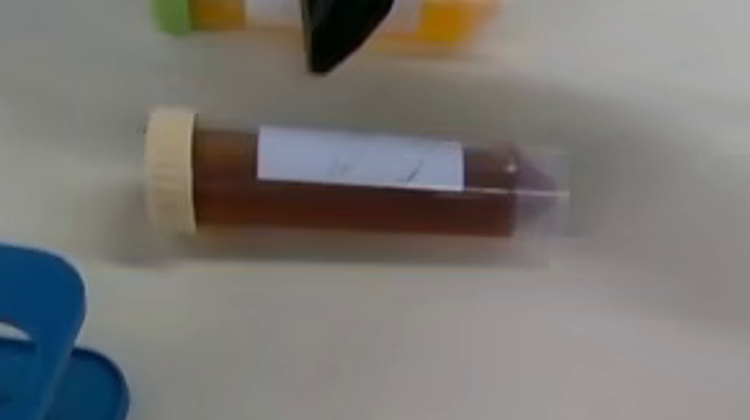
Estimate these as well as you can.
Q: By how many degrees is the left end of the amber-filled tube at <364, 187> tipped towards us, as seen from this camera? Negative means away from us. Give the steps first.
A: Ends: left <147, 181>; right <568, 193>
Axis, right to left (right, down, forward): (-1.00, -0.01, -0.03)
Result: 1
